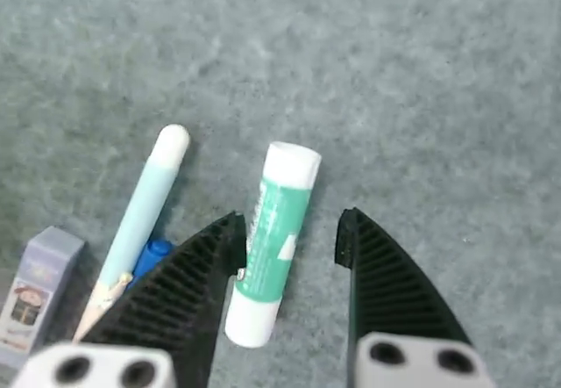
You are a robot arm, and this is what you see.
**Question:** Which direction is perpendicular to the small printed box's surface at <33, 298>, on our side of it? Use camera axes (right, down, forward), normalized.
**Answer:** (0.07, 0.30, -0.95)

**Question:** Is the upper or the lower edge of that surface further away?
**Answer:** The lower edge.

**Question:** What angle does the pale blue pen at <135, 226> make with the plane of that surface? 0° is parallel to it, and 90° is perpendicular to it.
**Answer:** 0 degrees.

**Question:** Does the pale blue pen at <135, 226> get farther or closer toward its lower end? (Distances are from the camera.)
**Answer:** Farther.

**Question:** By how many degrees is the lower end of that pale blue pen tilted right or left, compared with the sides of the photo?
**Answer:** Left by 24 degrees.

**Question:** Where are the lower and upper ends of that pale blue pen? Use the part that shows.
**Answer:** <84, 342> and <181, 125>

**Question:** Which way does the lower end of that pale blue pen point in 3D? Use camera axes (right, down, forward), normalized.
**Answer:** (-0.45, 0.86, 0.23)

